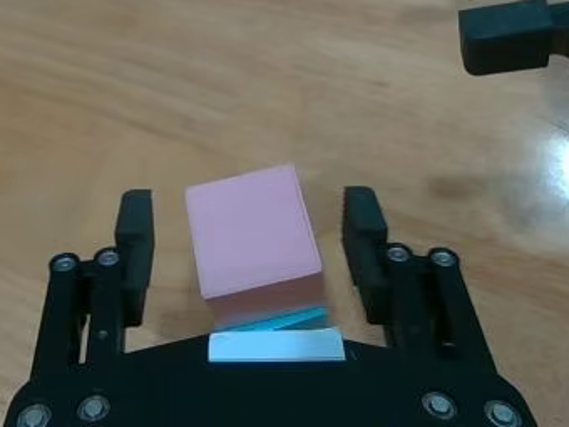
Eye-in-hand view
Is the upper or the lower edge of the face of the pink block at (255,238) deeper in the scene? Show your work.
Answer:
Normal (right, down, forward): x=-0.11, y=-0.39, z=-0.91
Result: Upper.
